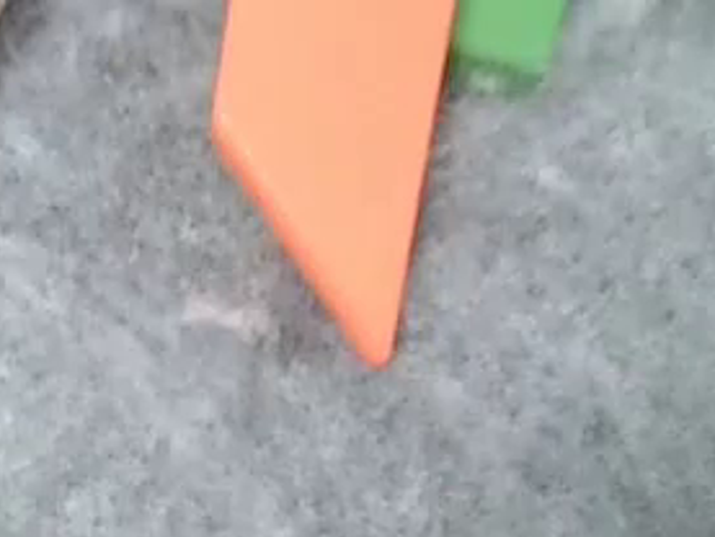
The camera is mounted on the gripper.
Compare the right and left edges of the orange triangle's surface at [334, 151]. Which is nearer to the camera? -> the left edge
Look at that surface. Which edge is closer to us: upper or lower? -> the lower edge
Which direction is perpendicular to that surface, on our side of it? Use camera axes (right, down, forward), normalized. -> (0.32, -0.30, -0.90)
